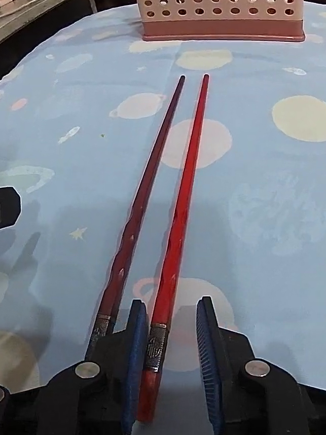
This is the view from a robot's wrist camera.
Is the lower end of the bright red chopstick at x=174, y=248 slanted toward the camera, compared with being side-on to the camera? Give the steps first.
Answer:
Ends: lower x=142, y=422; upper x=206, y=74
Axis, upper to lower (right, down, forward): (-0.18, 0.80, -0.58)
Result: Yes.
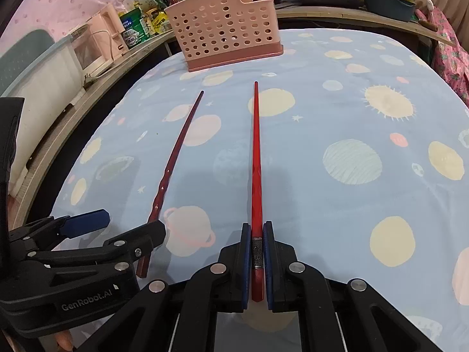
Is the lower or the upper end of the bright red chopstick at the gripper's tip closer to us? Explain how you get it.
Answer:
Ends: upper x=256, y=81; lower x=257, y=302
Axis, lower to upper (right, down, forward): (0.06, -0.78, 0.62)
Result: Lower.
